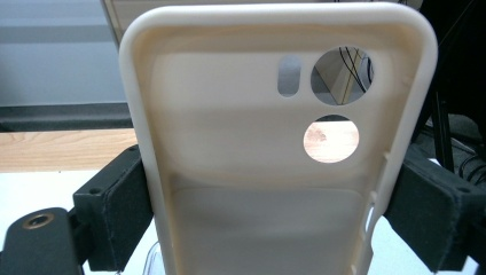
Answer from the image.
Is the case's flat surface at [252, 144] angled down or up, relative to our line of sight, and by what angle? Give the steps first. Normal (right, down, forward): (0.00, 0.44, -0.90)
Result: 28 degrees down
